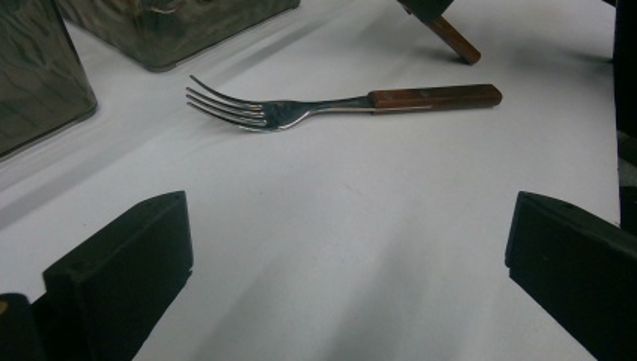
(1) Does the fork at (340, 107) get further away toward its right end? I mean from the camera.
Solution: yes
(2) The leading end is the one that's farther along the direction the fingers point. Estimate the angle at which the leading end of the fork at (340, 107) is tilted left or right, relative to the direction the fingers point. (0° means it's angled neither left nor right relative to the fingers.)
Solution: 74 degrees right
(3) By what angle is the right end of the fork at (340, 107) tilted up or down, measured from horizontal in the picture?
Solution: 5 degrees up
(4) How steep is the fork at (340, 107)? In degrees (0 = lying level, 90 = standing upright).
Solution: 3 degrees
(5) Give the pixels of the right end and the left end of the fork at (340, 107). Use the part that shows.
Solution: (501, 92) and (190, 121)
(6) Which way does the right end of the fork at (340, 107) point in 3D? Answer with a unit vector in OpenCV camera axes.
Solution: [0.96, -0.14, 0.24]
